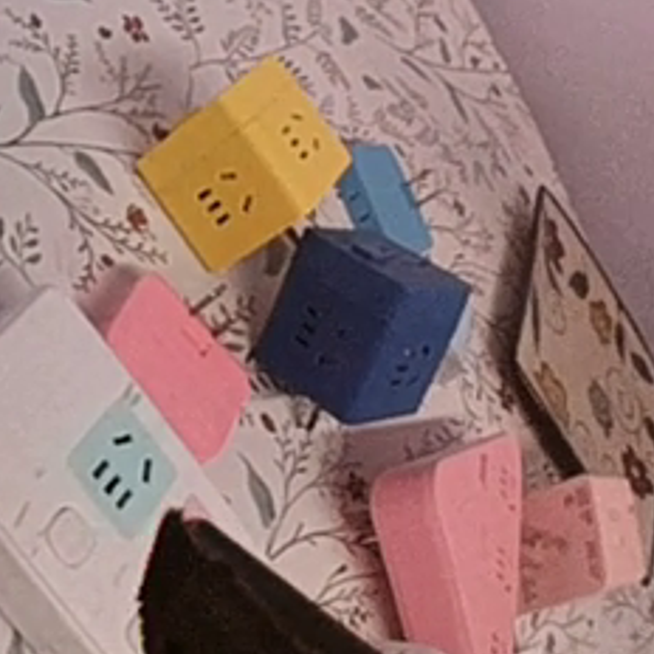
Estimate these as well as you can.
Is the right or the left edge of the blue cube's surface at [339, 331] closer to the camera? right
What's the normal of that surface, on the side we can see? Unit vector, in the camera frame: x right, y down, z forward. [-0.53, -0.06, -0.84]
